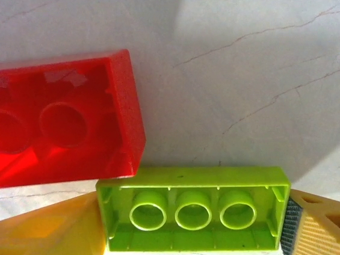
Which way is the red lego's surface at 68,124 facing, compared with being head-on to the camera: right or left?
left

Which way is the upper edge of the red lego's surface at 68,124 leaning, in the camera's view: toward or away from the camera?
toward

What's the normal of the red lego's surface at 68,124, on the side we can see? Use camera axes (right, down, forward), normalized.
x=-0.09, y=0.37, z=-0.93

